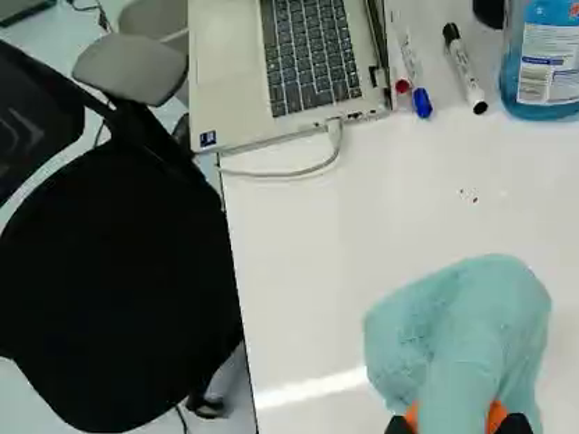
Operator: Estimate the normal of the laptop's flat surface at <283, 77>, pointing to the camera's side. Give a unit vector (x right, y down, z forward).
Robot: x=-0.45, y=-0.49, z=-0.75
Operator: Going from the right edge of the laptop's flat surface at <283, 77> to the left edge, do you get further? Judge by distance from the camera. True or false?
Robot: True
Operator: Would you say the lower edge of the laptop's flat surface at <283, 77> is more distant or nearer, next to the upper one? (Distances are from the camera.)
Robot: Nearer
